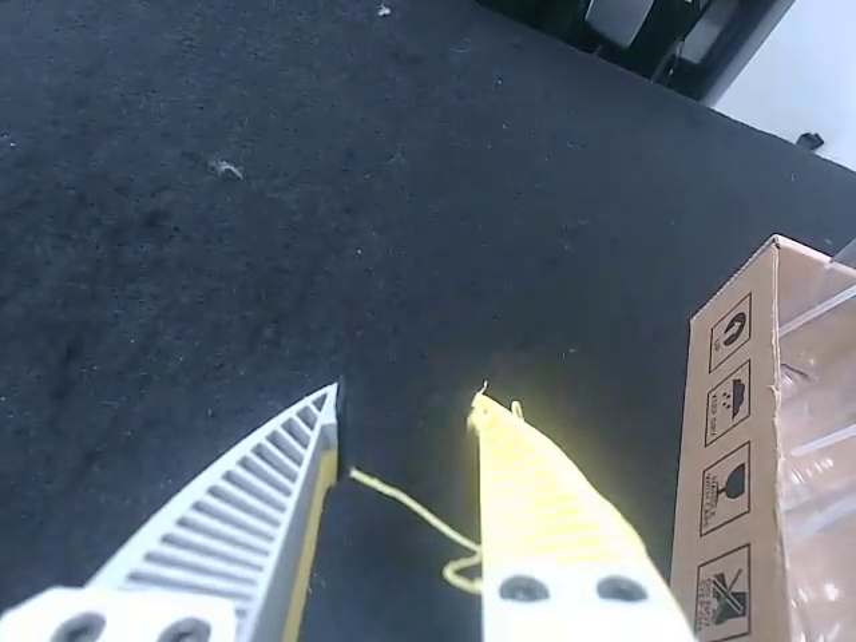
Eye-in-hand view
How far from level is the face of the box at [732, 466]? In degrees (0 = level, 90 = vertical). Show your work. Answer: Normal (right, down, forward): x=-0.90, y=-0.43, z=0.00
Up: x=0.25, y=-0.58, z=-0.77
Result: 89 degrees
